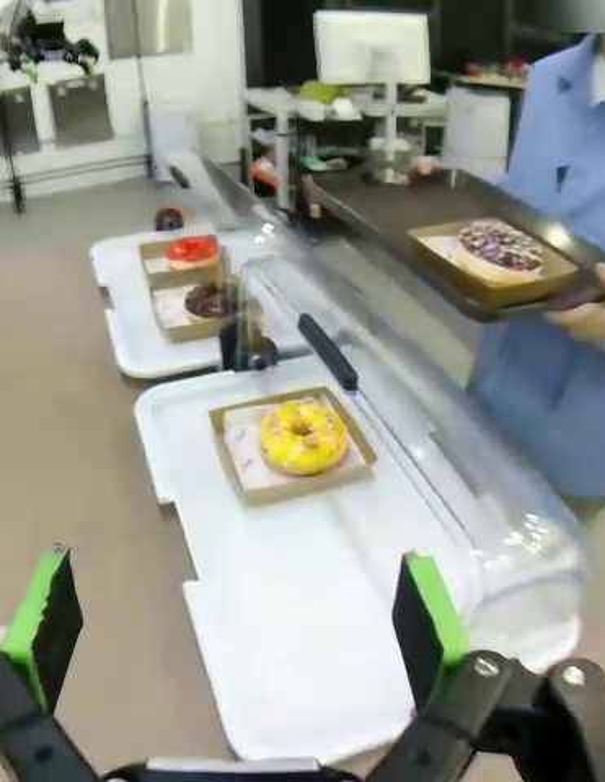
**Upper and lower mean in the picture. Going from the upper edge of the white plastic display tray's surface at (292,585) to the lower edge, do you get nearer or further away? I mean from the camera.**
nearer

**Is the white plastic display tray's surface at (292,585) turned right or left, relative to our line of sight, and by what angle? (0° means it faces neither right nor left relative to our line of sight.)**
right by 2 deg

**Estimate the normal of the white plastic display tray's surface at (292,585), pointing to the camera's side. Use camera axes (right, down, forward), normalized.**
x=0.02, y=-0.79, z=-0.61

